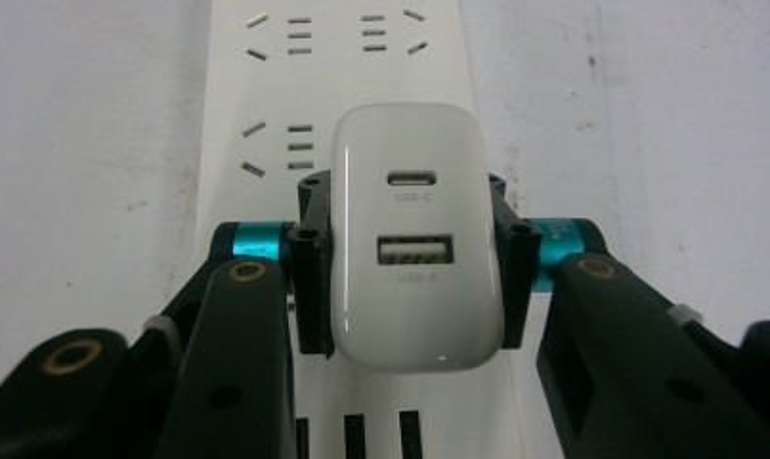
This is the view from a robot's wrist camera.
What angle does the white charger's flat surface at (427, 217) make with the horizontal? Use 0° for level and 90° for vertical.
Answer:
6 deg
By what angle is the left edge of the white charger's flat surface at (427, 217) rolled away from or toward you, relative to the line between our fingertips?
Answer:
away by 2 deg
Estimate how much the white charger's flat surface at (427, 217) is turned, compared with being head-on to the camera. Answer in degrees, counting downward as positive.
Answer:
-25
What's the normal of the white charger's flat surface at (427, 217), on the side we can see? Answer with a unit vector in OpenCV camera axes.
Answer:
x=0.03, y=-0.39, z=-0.92
